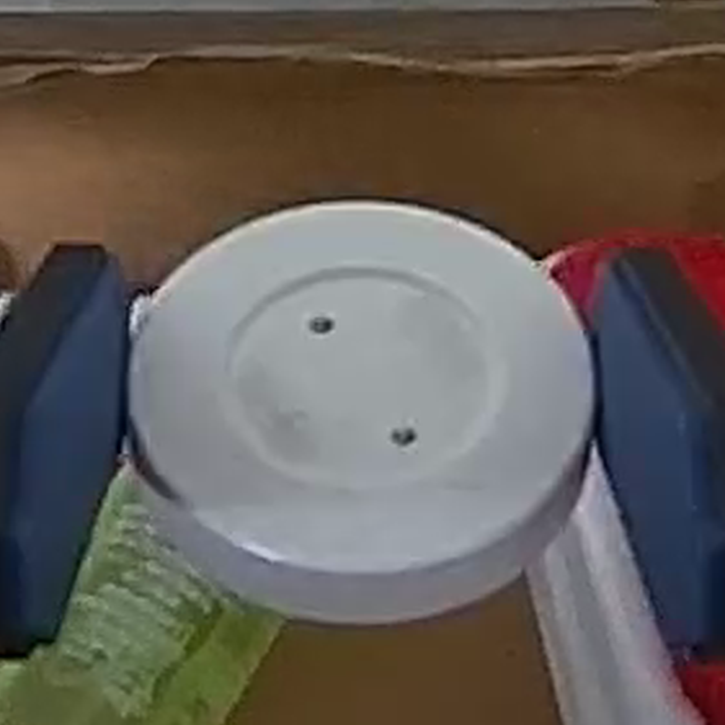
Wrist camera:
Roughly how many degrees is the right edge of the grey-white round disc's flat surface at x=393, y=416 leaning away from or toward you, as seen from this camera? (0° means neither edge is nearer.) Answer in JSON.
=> {"direction": "toward", "degrees": 5}
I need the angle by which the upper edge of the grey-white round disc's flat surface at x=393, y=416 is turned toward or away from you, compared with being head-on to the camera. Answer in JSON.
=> {"direction": "away", "degrees": 36}
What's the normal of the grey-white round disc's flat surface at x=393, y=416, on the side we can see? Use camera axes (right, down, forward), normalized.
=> [-0.08, -0.60, -0.79]
